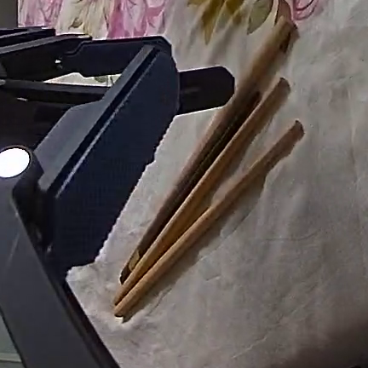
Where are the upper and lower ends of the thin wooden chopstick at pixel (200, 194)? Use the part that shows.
(287, 81) and (114, 304)
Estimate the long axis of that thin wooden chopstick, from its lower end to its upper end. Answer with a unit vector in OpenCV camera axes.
x=0.45, y=-0.62, z=-0.65
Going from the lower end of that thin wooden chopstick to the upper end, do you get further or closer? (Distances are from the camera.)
closer
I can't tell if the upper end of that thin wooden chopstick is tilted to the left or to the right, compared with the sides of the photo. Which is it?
right
